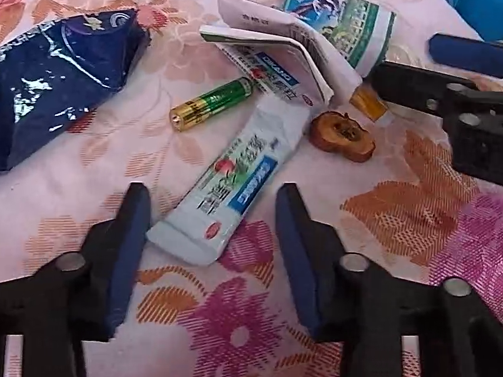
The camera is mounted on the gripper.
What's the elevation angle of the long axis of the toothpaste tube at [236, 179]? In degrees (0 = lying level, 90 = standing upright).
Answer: 3 deg.
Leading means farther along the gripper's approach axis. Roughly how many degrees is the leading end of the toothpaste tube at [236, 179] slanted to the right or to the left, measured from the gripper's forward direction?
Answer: To the right by 36 deg.
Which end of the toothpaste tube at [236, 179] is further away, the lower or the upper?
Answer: The upper end.
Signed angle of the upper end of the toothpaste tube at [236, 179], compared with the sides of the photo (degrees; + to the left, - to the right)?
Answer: -36
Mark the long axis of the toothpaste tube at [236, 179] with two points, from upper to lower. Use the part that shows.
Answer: [296, 95] and [174, 260]
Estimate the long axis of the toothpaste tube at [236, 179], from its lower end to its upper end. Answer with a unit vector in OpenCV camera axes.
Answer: x=0.48, y=-0.70, z=0.53
